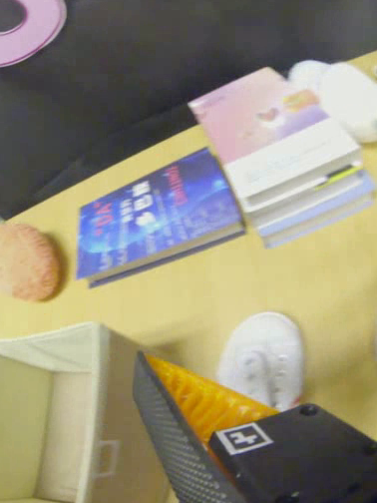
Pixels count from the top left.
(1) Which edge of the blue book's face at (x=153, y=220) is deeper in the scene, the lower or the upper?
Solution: the upper edge
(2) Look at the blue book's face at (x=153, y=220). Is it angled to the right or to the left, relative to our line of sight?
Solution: to the left
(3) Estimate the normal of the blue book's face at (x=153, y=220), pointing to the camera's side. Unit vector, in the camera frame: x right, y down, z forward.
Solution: x=-0.39, y=-0.46, z=-0.80
